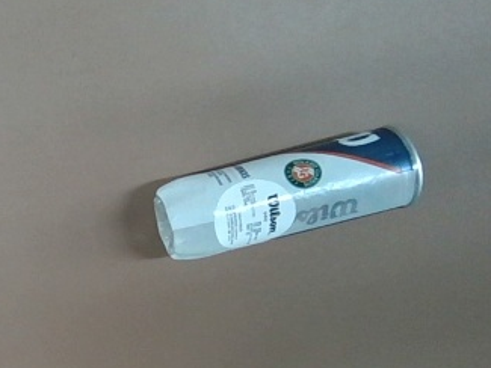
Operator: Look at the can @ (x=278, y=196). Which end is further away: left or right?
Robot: right
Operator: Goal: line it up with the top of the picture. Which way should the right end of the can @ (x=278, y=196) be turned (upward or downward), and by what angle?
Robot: turn it 14° down
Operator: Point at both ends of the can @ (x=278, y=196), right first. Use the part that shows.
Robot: (x=421, y=161) and (x=157, y=225)
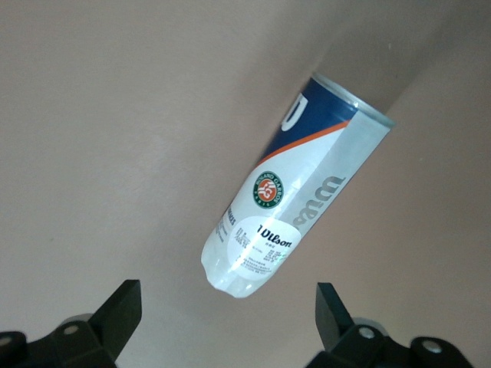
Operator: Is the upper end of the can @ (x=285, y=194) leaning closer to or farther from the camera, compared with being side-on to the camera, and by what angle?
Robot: 25° closer
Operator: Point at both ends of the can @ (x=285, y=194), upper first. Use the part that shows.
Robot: (x=353, y=94) and (x=220, y=291)
